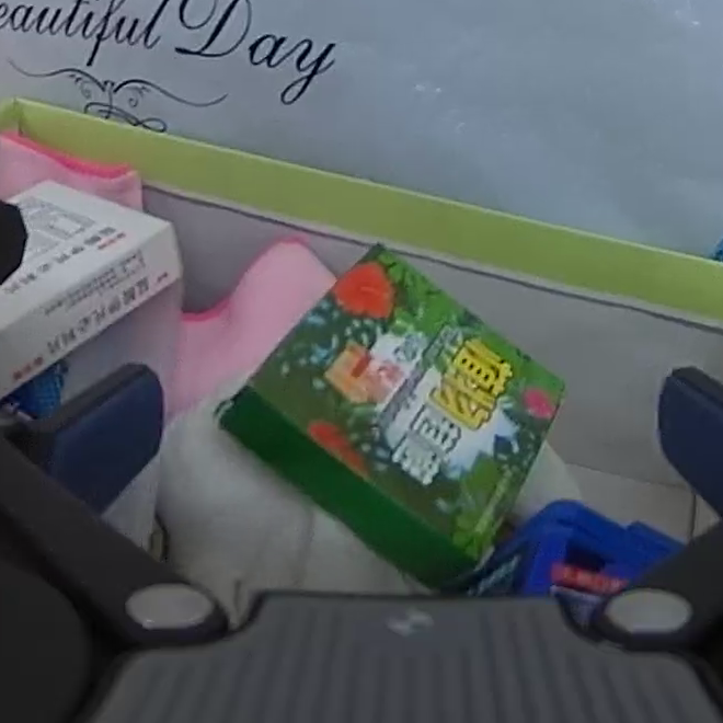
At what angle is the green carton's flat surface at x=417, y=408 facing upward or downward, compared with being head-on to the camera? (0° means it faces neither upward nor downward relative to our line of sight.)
33° up
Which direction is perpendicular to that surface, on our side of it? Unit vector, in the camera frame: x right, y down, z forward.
x=0.39, y=-0.52, z=-0.76
